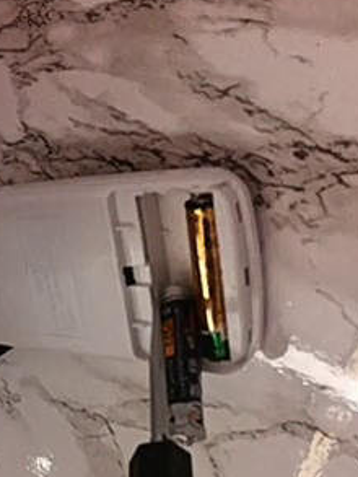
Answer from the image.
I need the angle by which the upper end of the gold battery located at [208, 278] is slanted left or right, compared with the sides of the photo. left by 7°
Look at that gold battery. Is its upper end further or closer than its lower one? closer
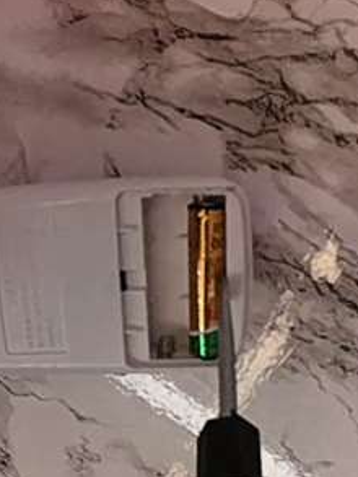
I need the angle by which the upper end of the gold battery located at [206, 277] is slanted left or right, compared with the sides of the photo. right by 2°
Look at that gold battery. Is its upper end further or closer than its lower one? closer
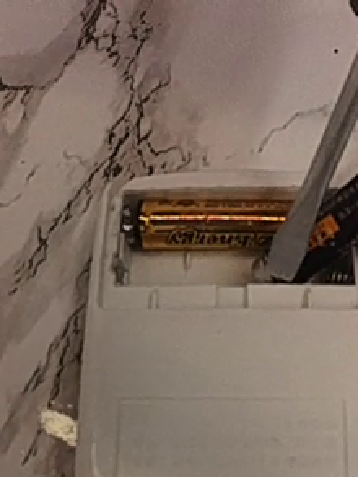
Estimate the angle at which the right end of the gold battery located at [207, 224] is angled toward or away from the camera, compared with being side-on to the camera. toward the camera by 3°
